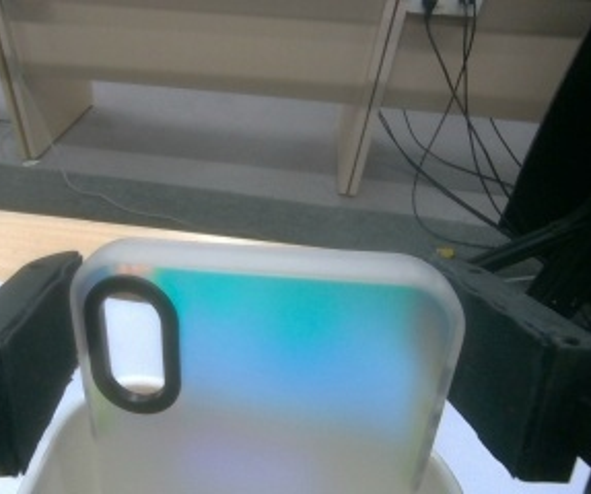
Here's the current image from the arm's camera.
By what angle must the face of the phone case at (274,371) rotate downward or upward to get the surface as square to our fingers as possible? turn it 4° up
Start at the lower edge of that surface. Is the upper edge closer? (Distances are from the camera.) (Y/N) Y
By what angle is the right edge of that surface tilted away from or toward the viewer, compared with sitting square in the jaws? 3° toward
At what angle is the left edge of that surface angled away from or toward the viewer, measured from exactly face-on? 6° toward
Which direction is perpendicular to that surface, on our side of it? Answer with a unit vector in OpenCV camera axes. x=0.14, y=0.36, z=-0.92
